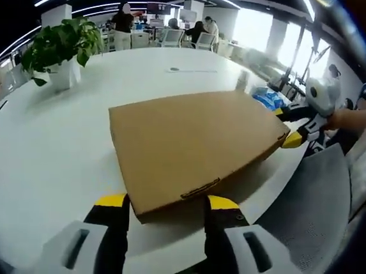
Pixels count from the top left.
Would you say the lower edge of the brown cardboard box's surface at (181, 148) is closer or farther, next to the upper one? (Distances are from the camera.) closer
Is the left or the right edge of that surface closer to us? left
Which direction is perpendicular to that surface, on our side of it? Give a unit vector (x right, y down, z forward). (0.14, -0.69, -0.71)
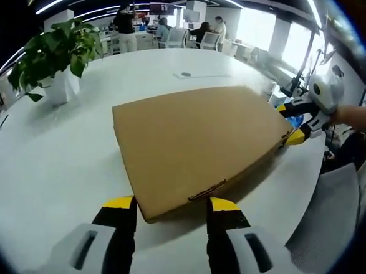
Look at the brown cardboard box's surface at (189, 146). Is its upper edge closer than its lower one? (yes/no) no
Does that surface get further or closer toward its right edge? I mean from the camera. further
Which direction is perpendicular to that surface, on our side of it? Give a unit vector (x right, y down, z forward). (0.13, -0.63, -0.76)
